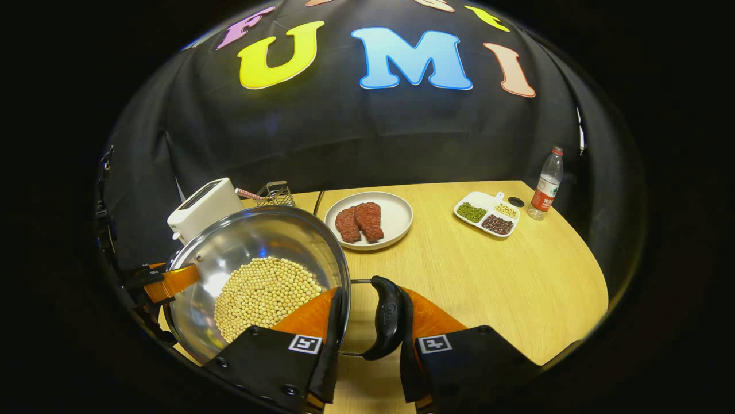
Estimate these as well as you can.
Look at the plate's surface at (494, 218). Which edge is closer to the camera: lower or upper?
The lower edge
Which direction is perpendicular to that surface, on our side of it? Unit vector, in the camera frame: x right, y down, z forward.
x=-0.15, y=-0.80, z=-0.58
